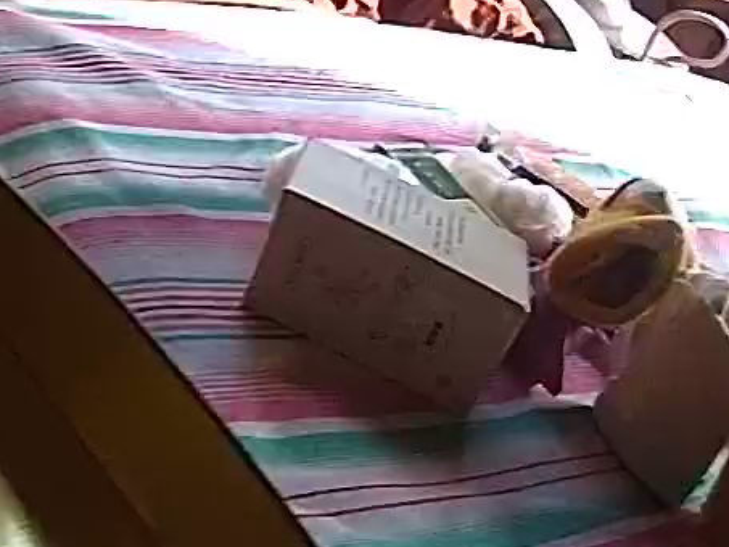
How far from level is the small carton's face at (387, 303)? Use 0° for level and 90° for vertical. 85 degrees
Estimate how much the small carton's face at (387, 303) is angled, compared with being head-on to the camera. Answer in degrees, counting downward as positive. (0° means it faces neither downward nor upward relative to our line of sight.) 28
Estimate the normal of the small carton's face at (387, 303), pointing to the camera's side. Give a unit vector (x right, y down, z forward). [-0.13, 0.44, -0.89]
